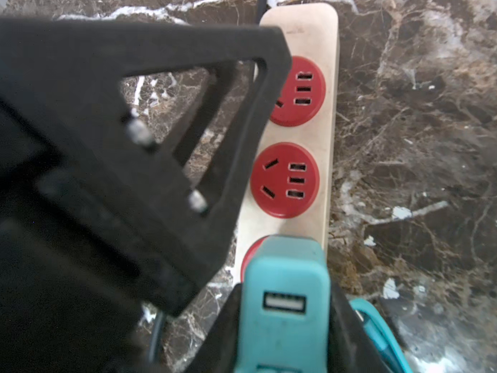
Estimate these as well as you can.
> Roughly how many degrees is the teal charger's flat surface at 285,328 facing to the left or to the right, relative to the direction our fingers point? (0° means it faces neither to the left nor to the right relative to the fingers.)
3° left
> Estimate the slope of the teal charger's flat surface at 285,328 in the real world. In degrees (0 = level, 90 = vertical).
12°
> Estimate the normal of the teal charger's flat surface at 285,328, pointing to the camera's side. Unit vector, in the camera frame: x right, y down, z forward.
x=-0.20, y=-0.03, z=-0.98
